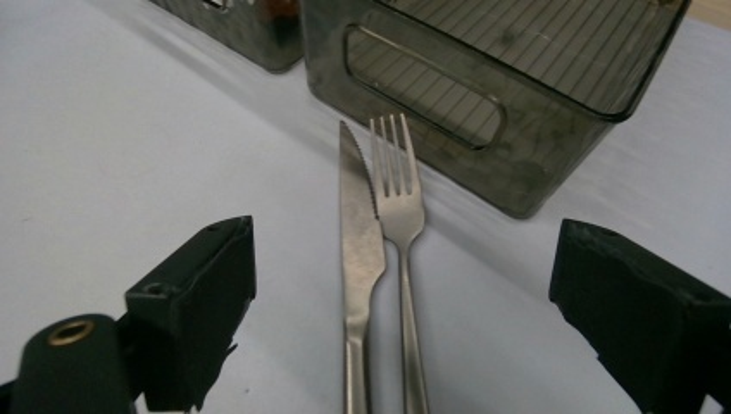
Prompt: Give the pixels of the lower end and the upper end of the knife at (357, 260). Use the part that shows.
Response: (360, 413) and (355, 121)

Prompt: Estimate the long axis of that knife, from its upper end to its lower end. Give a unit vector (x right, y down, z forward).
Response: [0.03, 0.86, -0.51]

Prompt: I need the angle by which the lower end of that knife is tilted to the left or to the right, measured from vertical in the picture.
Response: right by 1 deg

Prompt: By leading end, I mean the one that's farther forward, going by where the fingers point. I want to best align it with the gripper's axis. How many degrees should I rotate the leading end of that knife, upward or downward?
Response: turn it down by 41 deg

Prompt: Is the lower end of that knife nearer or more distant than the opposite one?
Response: nearer

